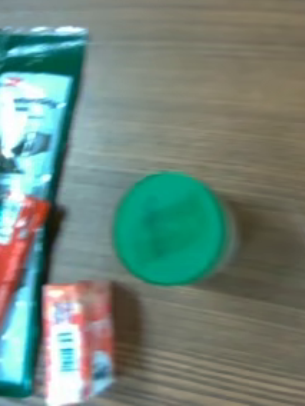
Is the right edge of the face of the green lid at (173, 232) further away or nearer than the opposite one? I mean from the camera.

nearer

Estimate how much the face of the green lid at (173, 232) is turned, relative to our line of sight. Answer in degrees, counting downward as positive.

-2

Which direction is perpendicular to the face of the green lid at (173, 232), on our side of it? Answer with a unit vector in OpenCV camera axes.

[-0.28, -0.10, -0.96]

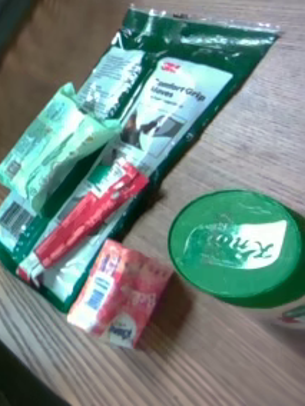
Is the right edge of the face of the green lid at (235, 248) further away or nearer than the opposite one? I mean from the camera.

nearer

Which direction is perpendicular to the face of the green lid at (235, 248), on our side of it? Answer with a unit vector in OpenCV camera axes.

[-0.50, -0.33, -0.80]

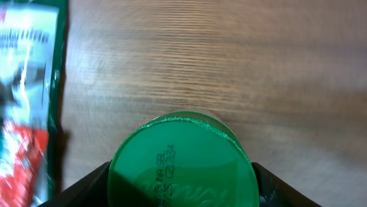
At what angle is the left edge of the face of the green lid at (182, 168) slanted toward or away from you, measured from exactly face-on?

away from me by 4°

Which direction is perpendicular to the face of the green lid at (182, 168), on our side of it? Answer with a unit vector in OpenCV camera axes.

[-0.06, 0.00, -1.00]

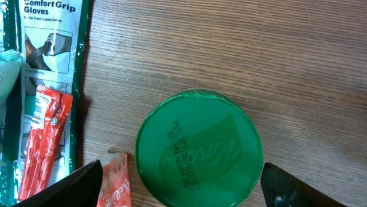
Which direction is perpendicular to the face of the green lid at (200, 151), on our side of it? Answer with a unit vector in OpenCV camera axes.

[-0.10, 0.10, -0.99]

